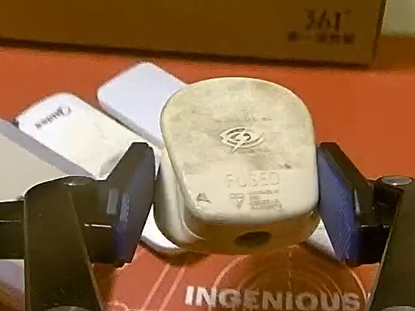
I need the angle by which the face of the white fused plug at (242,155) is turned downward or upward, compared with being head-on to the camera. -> 34 degrees up
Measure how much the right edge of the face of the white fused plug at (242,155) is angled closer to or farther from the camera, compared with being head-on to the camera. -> 6 degrees farther
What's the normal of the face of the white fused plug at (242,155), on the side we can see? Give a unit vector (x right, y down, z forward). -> [0.04, -0.56, -0.83]
